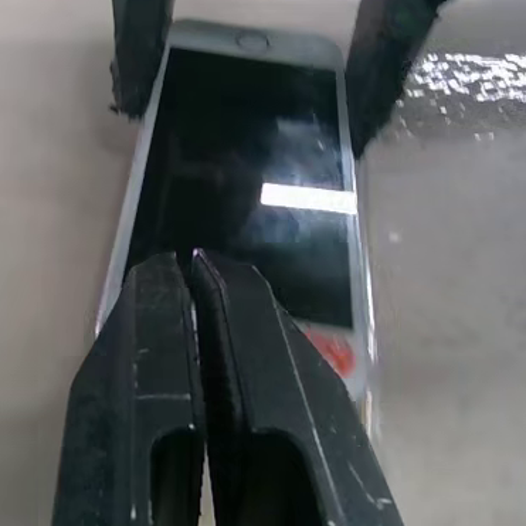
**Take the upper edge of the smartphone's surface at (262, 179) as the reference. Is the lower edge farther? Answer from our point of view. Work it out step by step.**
Normal (right, down, forward): [0.19, -0.56, -0.80]
Result: No

